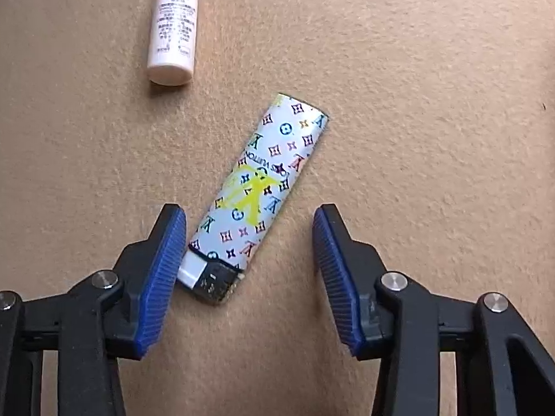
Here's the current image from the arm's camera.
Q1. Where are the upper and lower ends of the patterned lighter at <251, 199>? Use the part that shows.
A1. <306, 102> and <193, 293>

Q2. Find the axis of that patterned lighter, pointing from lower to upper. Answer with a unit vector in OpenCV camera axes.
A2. x=0.50, y=-0.87, z=-0.02

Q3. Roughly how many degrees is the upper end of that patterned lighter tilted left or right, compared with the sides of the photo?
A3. 30° right

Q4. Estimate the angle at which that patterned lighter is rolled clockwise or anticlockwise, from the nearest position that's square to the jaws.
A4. 33° clockwise

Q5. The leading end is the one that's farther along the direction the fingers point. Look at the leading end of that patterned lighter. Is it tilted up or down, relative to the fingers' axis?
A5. up

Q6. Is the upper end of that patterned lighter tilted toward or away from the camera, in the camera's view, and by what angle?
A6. 2° toward

